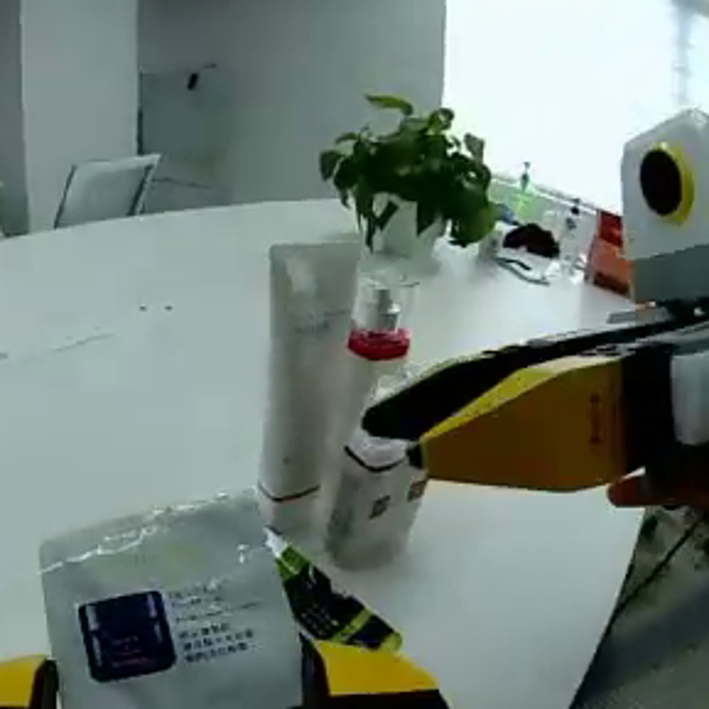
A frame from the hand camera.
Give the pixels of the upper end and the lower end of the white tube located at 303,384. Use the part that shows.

316,237 and 282,531

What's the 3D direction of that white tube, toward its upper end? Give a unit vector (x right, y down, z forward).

[0.15, -0.91, -0.38]

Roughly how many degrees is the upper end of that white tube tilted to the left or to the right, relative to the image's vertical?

To the right by 7°.

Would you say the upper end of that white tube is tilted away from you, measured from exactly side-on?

No.

